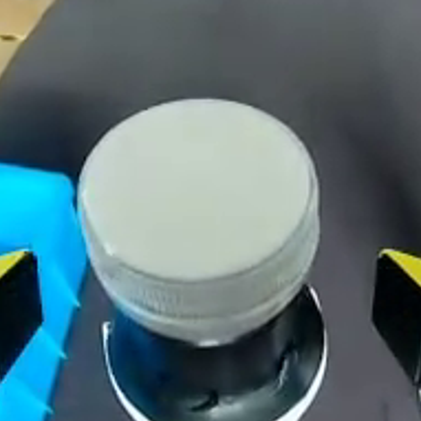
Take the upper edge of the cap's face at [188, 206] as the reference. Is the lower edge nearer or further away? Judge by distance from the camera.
nearer
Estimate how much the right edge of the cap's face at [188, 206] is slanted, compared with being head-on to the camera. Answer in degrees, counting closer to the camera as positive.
9
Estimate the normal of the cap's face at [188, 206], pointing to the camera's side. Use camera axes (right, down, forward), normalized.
x=-0.09, y=-0.49, z=-0.86
